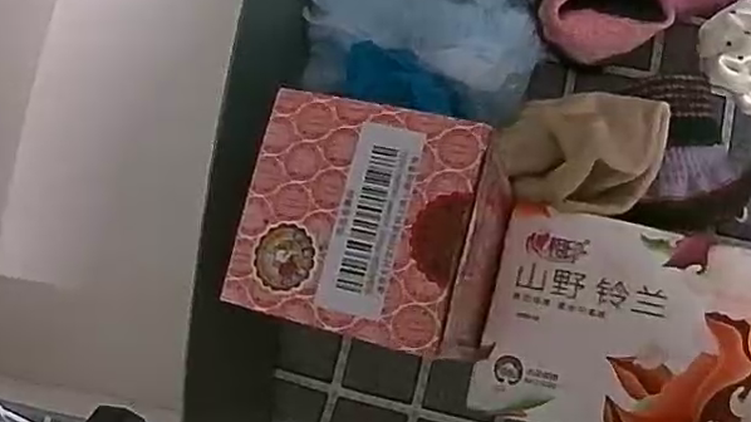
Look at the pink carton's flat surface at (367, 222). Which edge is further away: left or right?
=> left
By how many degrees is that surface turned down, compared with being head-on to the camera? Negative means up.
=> -13
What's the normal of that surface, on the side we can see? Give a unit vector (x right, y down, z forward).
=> [-0.22, -0.23, -0.95]
